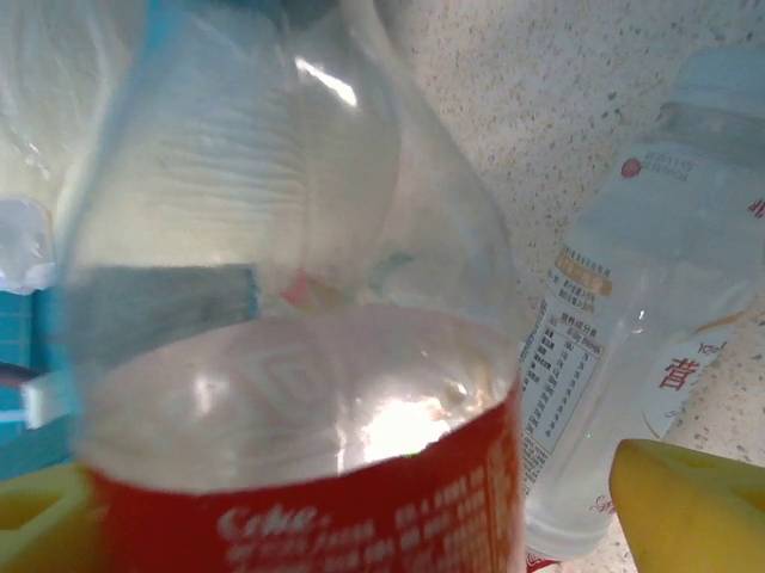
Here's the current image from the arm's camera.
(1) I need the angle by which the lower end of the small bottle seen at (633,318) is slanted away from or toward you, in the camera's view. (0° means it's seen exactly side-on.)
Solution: 13 degrees away
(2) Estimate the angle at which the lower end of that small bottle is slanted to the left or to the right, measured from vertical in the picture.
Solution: 25 degrees left
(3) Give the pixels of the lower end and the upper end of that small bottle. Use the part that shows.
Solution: (527,548) and (757,49)
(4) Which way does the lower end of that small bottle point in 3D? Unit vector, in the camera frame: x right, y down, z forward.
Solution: [-0.26, 0.92, 0.28]
